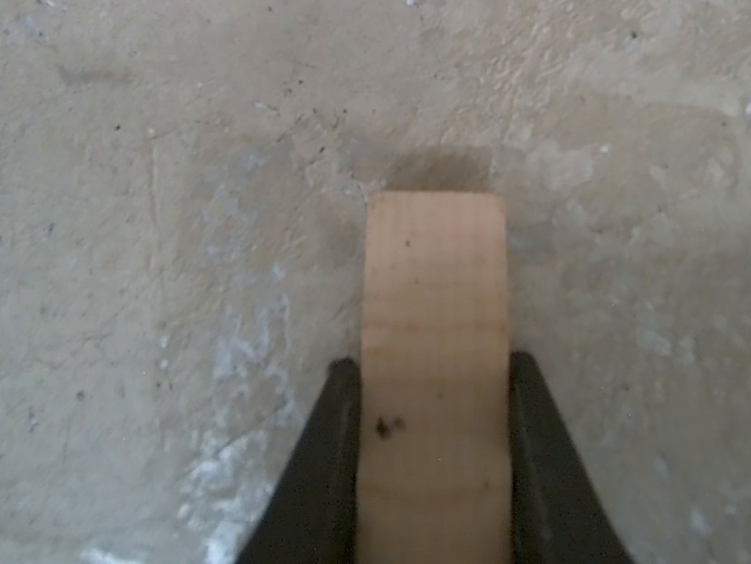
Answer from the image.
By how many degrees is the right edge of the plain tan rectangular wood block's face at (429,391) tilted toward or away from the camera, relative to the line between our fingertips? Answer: away from the camera by 1 degree
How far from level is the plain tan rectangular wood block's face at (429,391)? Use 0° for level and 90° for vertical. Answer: 2 degrees
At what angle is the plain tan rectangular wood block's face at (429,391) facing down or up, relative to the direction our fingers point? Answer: up by 43 degrees
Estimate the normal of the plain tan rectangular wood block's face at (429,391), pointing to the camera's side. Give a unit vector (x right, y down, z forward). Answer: x=-0.06, y=0.03, z=-1.00
